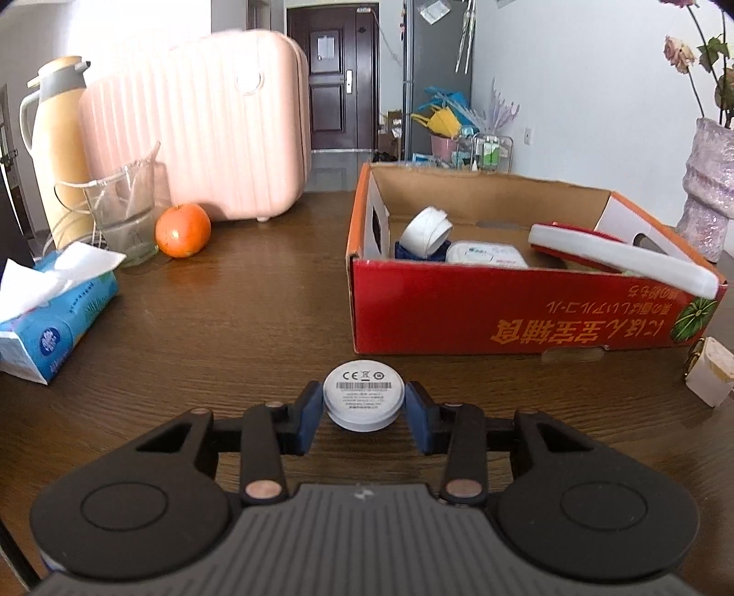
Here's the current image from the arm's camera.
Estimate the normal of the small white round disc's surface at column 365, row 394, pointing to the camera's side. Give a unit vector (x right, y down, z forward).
x=0.01, y=-0.82, z=-0.57
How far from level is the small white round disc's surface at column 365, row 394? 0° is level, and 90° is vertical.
2 degrees
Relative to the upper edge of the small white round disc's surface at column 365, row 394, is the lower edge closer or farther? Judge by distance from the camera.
Closer
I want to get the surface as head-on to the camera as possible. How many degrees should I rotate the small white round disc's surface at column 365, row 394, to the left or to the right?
0 degrees
